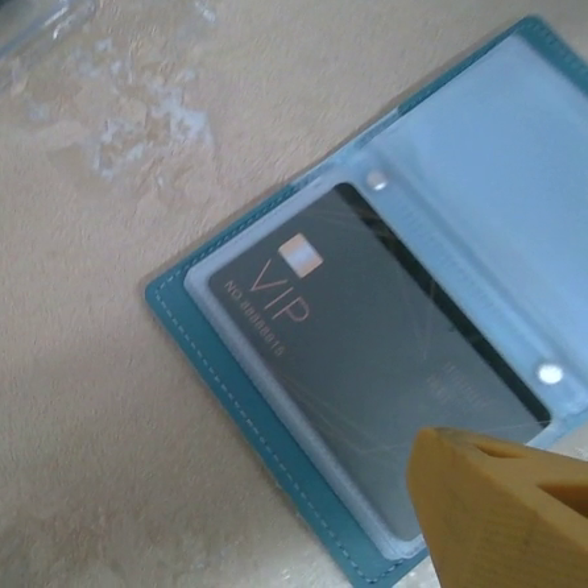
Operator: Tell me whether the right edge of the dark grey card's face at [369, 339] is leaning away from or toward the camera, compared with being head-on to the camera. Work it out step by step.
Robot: Normal (right, down, forward): [0.22, -0.13, -0.97]
Result: away from the camera
